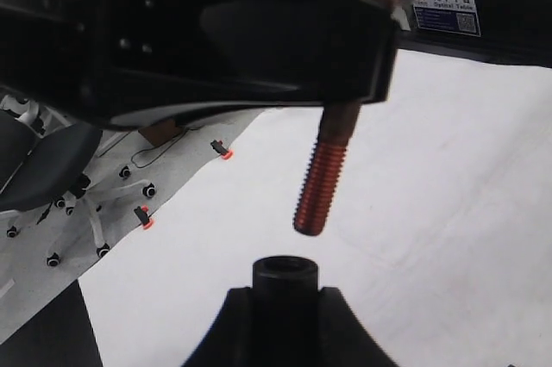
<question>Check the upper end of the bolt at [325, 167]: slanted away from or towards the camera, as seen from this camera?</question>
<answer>Towards.</answer>
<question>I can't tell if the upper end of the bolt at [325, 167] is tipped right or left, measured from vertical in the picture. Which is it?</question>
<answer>Right.</answer>
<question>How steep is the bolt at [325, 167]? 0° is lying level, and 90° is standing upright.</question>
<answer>41 degrees.</answer>
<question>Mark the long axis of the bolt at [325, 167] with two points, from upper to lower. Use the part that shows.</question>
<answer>[345, 97] and [306, 235]</answer>
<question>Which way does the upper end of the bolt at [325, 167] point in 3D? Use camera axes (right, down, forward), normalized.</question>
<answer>(0.23, -0.94, -0.27)</answer>
